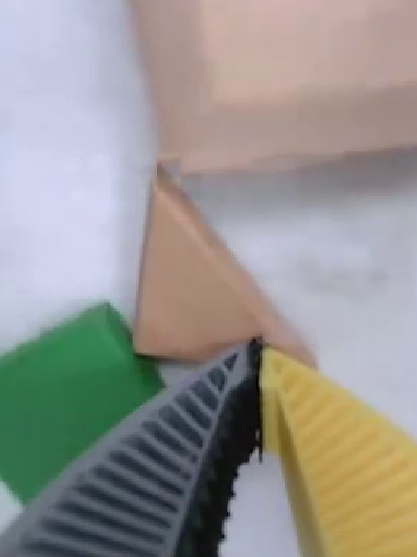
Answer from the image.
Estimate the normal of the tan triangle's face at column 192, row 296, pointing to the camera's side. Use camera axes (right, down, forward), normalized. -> [-0.12, 0.33, -0.94]
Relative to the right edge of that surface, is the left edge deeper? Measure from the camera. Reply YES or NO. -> YES
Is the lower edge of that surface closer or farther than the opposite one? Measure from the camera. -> Farther.
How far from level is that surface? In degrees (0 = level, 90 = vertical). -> 1 deg.
